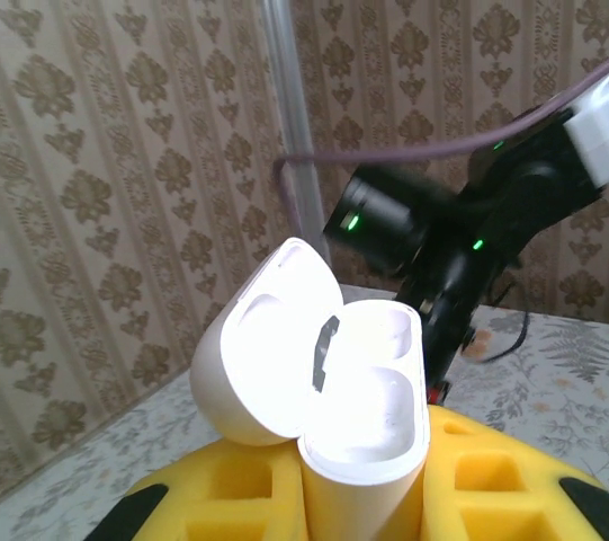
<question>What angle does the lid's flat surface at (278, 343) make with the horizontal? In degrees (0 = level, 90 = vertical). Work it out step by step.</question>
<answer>Normal (right, down, forward): x=0.74, y=-0.53, z=-0.41
Up: x=-0.17, y=-0.91, z=-0.38
Result: 59°</answer>
